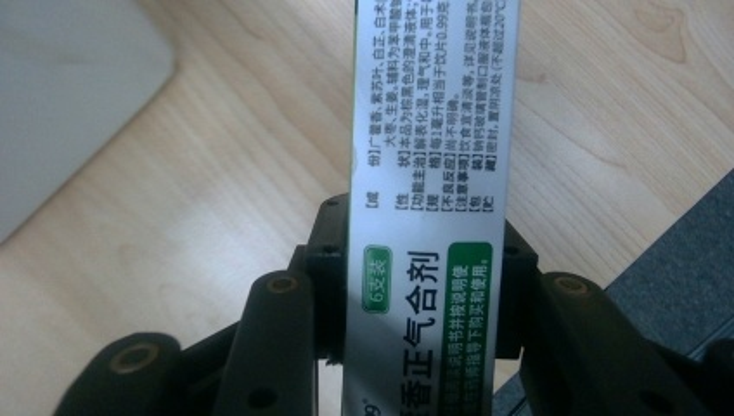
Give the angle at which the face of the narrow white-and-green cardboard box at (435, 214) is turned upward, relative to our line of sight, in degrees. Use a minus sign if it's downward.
-6
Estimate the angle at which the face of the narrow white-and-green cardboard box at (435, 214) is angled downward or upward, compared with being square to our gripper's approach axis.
13 deg upward
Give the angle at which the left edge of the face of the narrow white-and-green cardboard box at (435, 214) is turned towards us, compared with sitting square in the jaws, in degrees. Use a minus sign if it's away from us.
-3
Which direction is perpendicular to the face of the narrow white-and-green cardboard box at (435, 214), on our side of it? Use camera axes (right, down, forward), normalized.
(-0.04, 0.09, -1.00)
